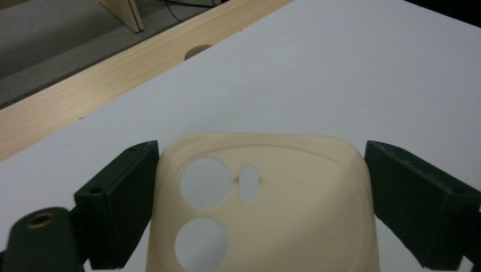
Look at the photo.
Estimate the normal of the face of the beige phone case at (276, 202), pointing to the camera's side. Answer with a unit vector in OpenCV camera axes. (-0.05, -0.18, -0.98)
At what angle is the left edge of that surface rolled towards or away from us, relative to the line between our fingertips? Away by 3 degrees
